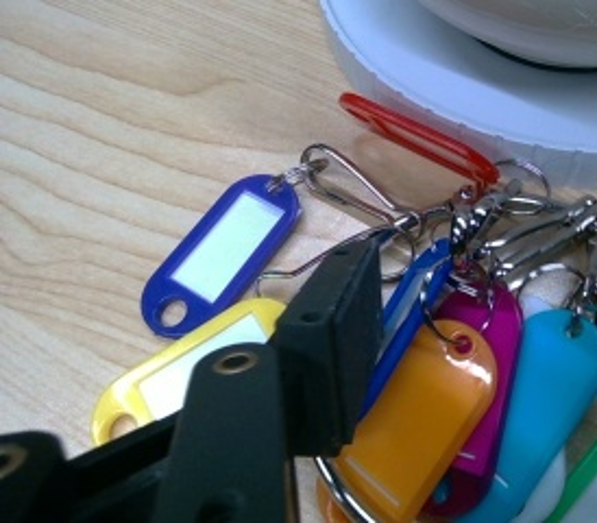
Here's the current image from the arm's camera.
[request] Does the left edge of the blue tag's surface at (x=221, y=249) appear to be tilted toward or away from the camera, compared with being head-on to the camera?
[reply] away from the camera
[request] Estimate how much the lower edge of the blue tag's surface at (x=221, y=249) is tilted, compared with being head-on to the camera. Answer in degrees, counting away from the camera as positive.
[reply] -28
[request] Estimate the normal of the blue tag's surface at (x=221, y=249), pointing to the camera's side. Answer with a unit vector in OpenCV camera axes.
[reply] [-0.29, -0.40, -0.87]
